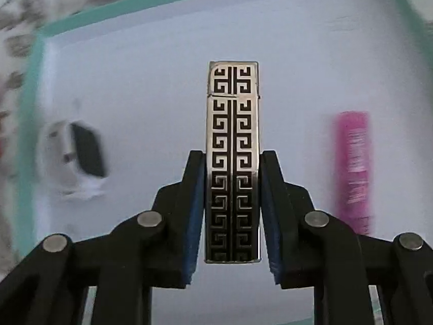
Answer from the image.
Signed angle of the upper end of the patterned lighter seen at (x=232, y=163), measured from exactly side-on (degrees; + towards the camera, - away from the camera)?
-7

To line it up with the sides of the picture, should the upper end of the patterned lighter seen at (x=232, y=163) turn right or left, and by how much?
turn it 1 degree right

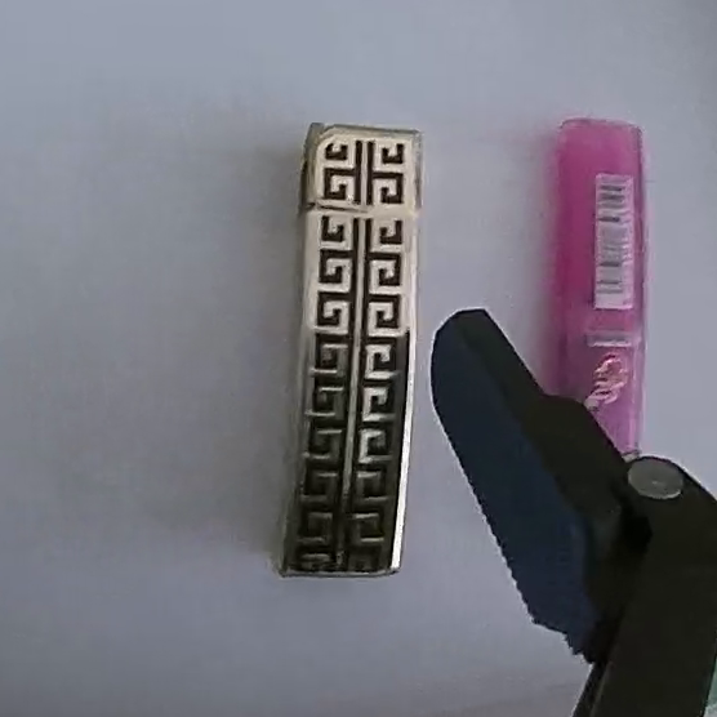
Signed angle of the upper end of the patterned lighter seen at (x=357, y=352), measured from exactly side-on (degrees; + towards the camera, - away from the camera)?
-4

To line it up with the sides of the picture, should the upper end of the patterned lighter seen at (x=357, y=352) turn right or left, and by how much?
turn it 4 degrees left

